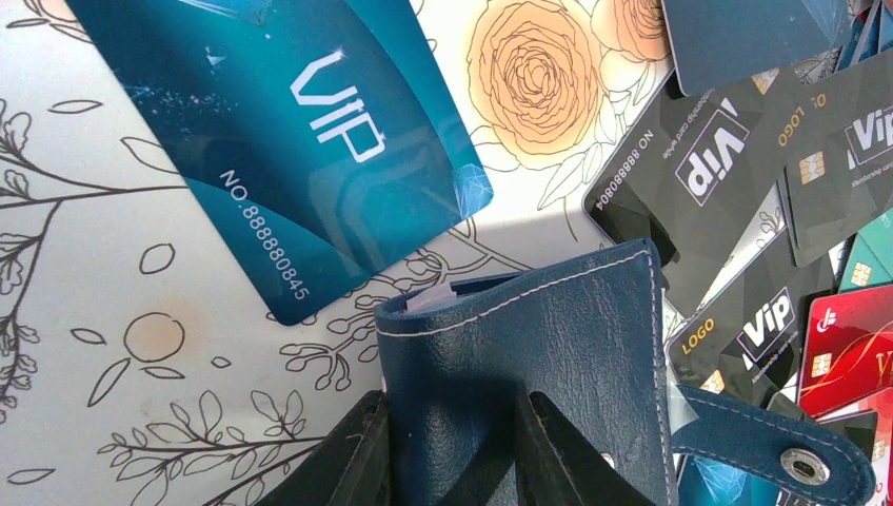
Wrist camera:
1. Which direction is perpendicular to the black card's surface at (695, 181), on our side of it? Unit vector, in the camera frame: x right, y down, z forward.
x=0.38, y=0.10, z=-0.92
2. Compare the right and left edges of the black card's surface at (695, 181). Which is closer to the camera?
The left edge
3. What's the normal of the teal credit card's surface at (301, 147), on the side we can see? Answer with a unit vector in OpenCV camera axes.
x=0.42, y=0.10, z=-0.90
